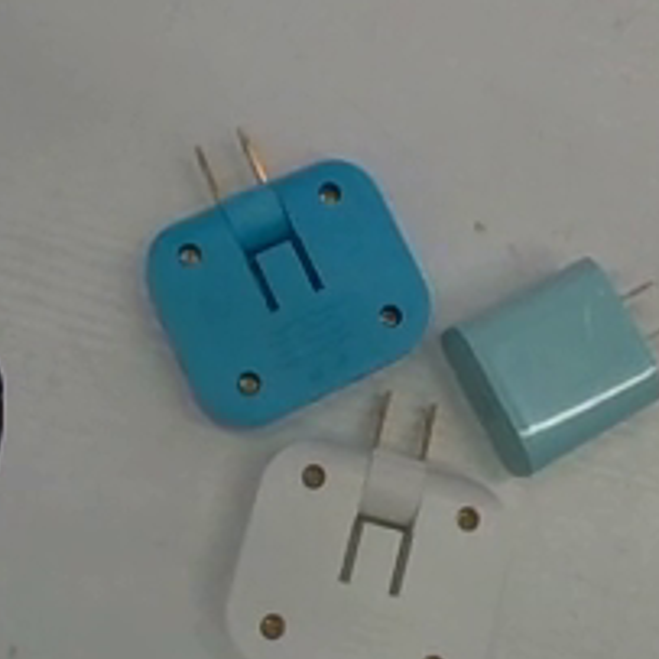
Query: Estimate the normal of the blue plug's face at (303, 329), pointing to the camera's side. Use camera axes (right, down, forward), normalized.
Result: (0.09, -0.16, -0.98)
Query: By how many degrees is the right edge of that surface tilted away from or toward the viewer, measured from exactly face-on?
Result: 4 deg away from the viewer.
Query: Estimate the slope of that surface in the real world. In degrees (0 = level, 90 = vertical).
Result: 1 deg.
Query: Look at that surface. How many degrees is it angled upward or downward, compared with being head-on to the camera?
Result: 9 deg upward.
